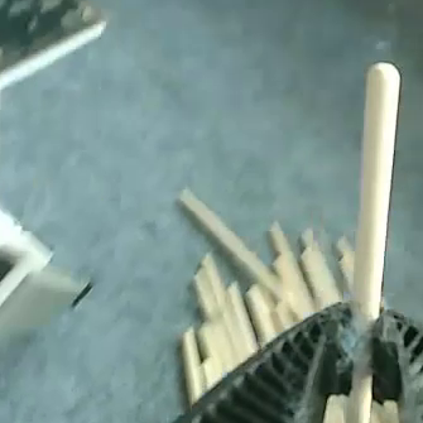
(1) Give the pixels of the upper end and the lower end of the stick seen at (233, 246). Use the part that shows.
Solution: (182, 192) and (283, 297)
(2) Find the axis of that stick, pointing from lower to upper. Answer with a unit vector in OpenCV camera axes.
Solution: x=-0.58, y=-0.63, z=0.52
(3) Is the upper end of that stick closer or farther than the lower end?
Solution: farther
